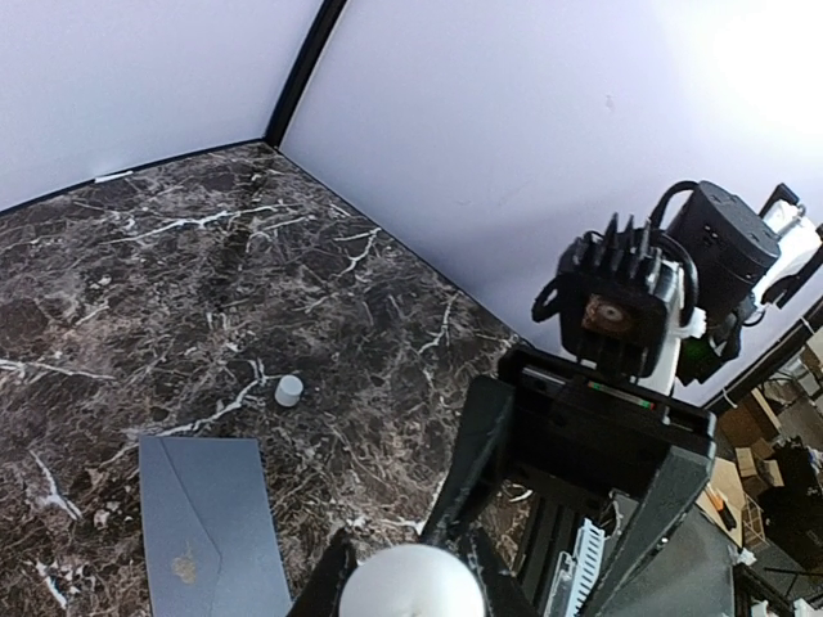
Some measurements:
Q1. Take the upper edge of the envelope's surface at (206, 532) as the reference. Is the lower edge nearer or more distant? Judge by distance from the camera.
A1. Nearer

